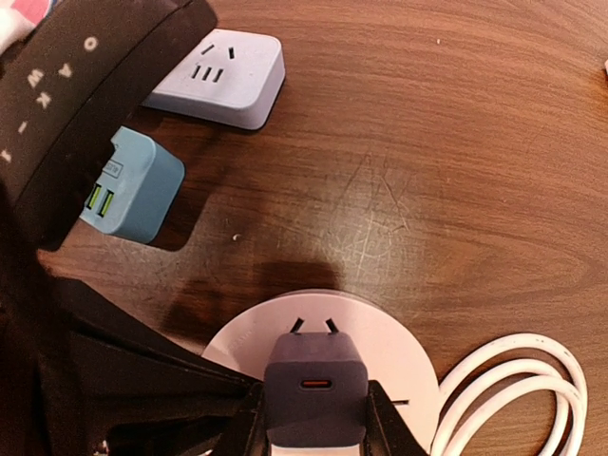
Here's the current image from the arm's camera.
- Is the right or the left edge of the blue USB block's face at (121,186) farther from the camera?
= left
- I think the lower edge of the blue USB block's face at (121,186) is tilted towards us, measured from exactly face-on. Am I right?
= yep
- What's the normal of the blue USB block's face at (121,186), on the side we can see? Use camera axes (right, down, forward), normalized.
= [-0.09, -0.15, -0.99]
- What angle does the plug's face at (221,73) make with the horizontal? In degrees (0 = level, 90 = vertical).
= 1°
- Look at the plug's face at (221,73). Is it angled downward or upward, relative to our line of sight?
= up
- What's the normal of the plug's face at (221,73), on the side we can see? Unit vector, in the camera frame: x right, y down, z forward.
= [-0.07, -0.14, -0.99]
